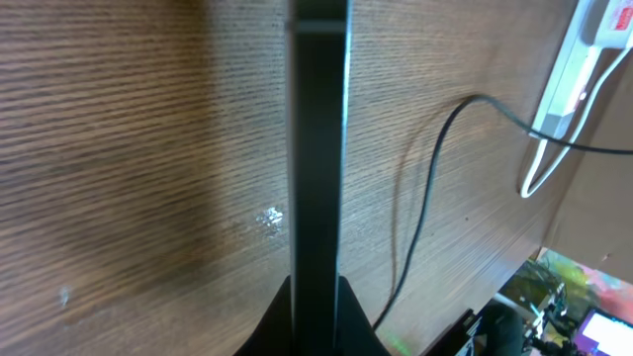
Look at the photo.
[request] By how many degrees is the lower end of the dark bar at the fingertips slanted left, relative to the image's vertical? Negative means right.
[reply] 1
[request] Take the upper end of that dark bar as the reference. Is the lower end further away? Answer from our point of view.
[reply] Yes
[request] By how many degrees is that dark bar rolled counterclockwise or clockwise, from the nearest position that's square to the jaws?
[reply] 0 degrees
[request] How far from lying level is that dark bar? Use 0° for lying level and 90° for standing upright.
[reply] 7 degrees
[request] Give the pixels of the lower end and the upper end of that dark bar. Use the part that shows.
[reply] (314, 354) and (318, 0)
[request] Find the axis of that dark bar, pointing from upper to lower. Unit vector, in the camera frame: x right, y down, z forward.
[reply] x=-0.01, y=0.94, z=0.34
